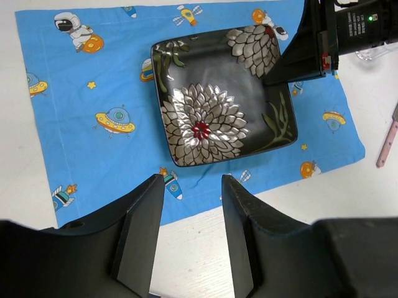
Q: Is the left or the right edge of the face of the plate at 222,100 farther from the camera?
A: The right edge
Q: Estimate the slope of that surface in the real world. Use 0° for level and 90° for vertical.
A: 11°
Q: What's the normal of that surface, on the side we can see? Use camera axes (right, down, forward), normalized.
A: [0.13, -0.05, -0.99]
